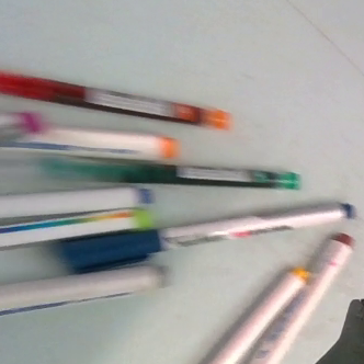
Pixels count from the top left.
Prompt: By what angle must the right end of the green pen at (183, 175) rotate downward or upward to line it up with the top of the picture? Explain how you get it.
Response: Ends: right (300, 181); left (41, 167)
Result: turn it 3° upward

